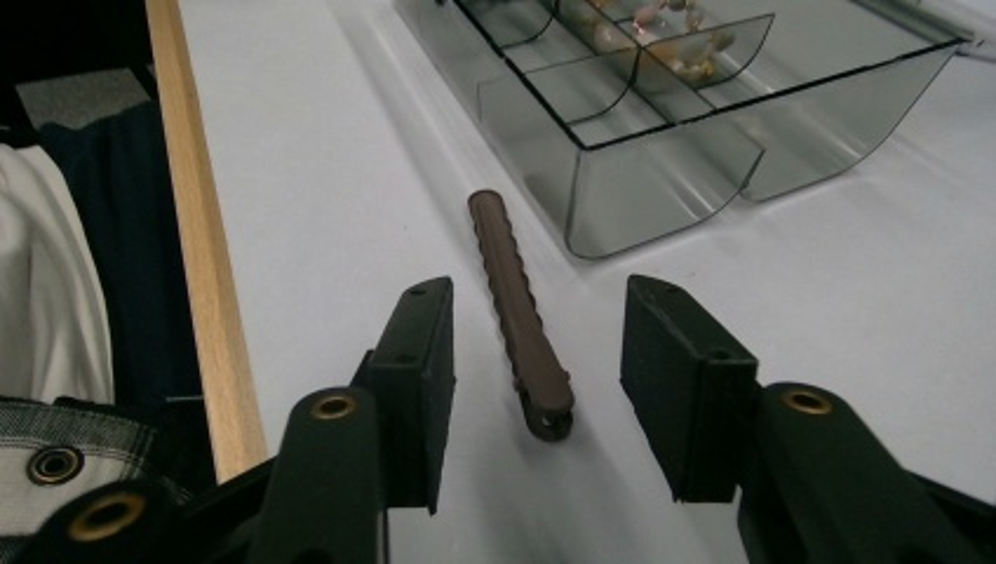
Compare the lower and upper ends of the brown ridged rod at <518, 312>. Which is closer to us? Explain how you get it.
Ends: upper <482, 190>; lower <556, 439>
Axis, lower to upper (right, down, forward): [-0.20, -0.71, 0.67]
Result: lower
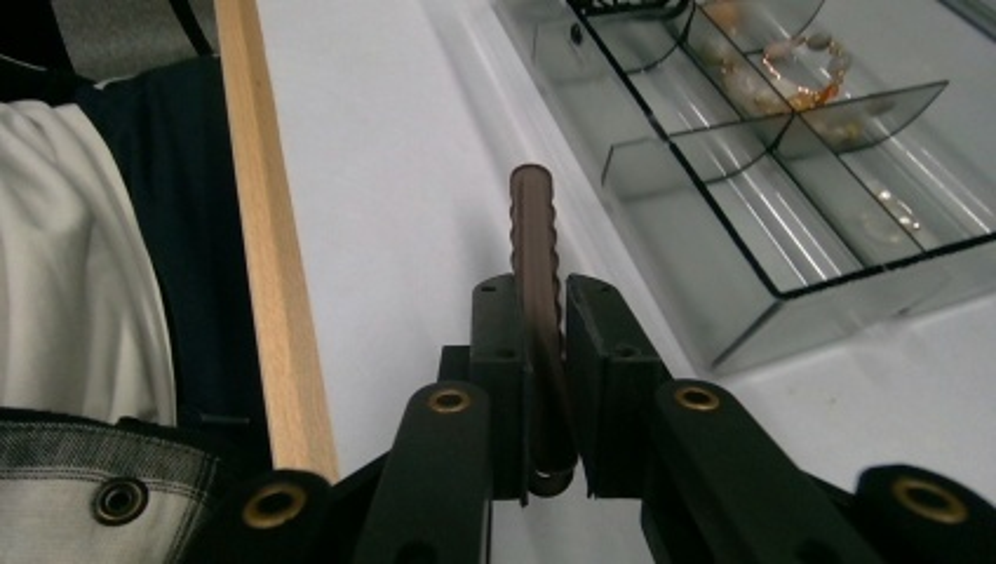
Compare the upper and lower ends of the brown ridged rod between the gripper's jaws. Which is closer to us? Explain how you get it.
Ends: upper <525, 165>; lower <560, 494>
Axis, lower to upper (right, down, forward): [-0.04, -0.83, 0.56]
Result: lower
